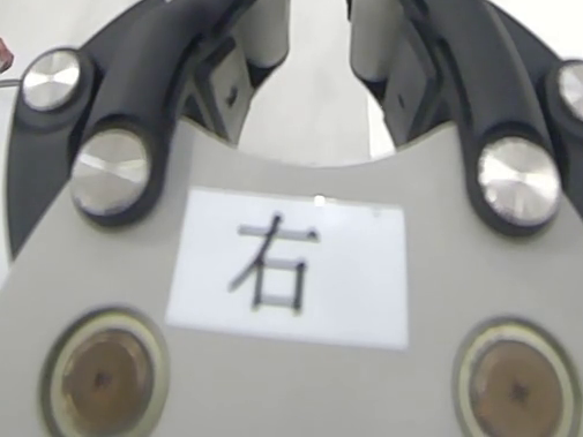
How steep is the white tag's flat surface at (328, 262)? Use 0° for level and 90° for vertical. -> 42 deg
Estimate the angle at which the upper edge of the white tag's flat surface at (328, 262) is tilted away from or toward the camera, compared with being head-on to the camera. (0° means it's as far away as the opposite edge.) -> away from the camera by 7 deg
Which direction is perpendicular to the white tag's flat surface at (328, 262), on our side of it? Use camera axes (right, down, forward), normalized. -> (-0.04, -0.17, -0.98)
